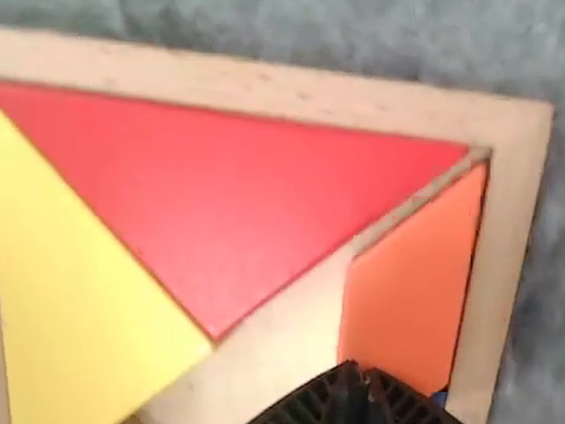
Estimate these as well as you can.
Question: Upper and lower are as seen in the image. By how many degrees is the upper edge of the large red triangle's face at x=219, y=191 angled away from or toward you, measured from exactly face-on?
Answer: Toward by 8 degrees.

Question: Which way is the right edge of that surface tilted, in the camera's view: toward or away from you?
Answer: Toward.

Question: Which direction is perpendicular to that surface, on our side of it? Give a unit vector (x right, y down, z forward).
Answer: (-0.27, 0.16, -0.95)

